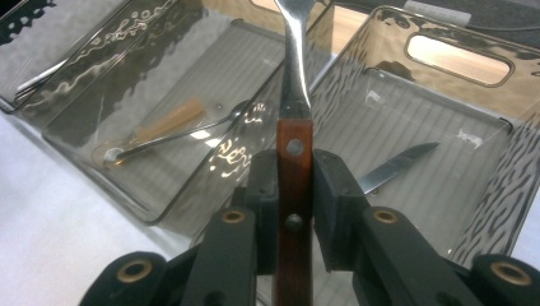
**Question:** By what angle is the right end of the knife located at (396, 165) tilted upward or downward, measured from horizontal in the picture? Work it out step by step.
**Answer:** Ends: right (436, 140); left (360, 188)
Result: up by 32°

